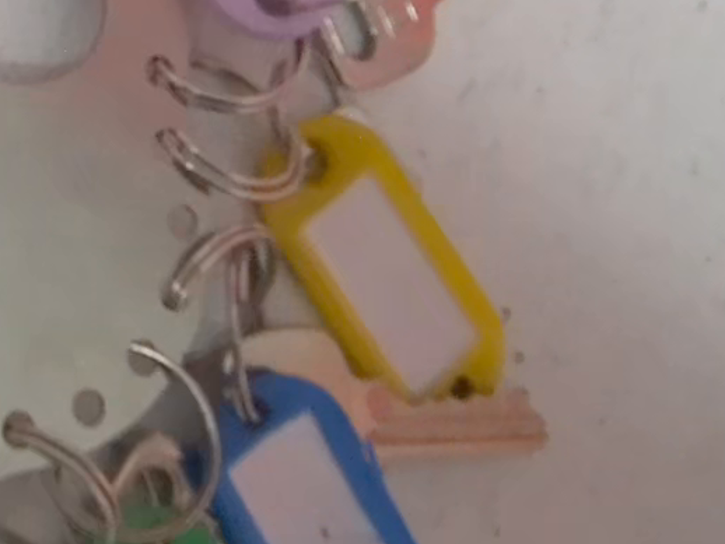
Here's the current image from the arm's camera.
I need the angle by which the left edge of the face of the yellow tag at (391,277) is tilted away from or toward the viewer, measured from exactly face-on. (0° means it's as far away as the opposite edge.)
41° toward
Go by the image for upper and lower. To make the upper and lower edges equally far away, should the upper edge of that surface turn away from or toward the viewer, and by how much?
Turn it 7° away from the viewer
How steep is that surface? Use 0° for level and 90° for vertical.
3°
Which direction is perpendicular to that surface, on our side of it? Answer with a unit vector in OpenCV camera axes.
(0.63, 0.09, -0.77)
